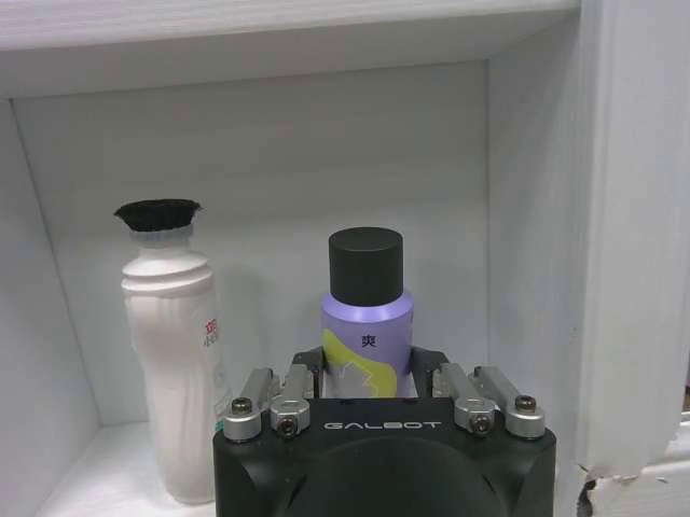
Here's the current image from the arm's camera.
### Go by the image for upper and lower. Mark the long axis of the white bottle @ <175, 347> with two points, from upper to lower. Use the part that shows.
<157, 201> and <195, 505>

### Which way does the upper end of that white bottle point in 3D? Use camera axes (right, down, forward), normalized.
[-0.02, -0.98, -0.21]

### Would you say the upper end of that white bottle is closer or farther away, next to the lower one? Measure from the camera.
Closer.

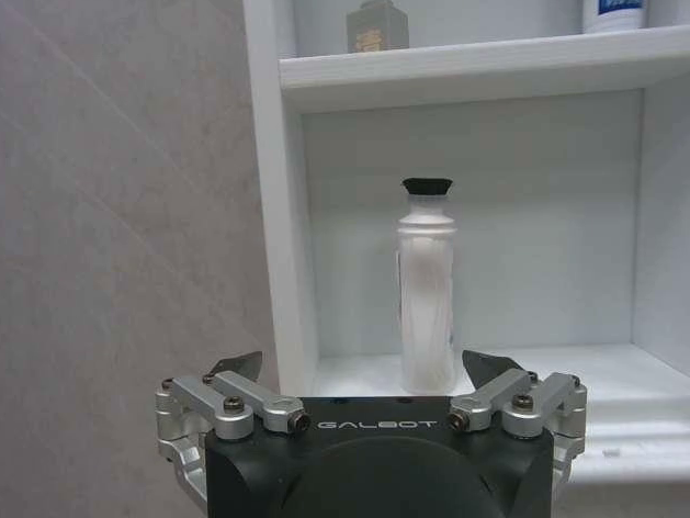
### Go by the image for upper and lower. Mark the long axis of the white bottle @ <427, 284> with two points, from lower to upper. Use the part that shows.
<427, 395> and <426, 177>

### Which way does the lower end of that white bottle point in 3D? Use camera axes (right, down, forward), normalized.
[0.03, 0.99, 0.10]

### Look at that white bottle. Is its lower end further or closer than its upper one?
Further.

